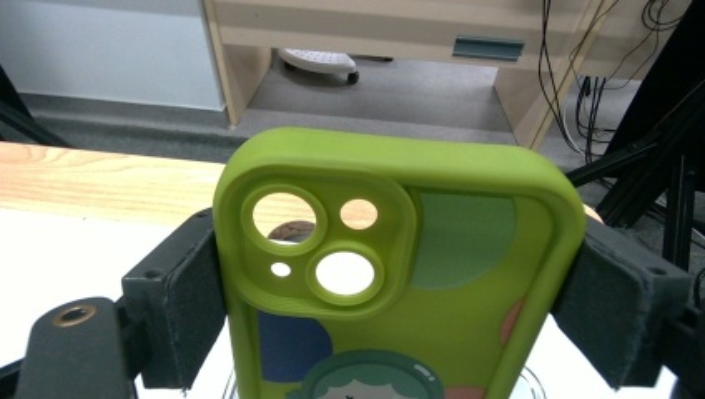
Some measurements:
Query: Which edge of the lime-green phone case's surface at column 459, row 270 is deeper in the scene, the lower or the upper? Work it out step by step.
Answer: Normal (right, down, forward): x=-0.01, y=0.45, z=-0.89
Result: the lower edge
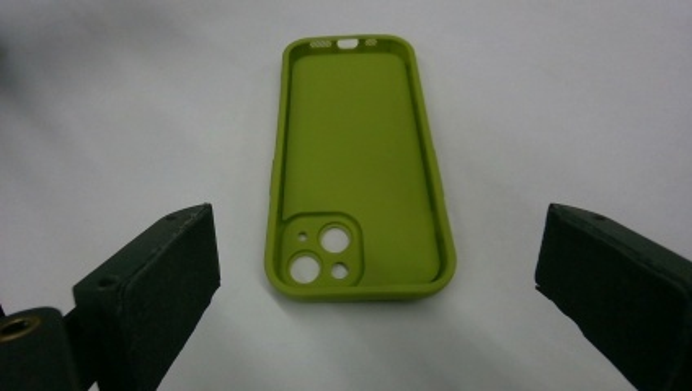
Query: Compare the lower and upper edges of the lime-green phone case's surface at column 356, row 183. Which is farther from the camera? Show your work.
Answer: Normal (right, down, forward): x=-0.01, y=-0.51, z=-0.86
Result: the upper edge
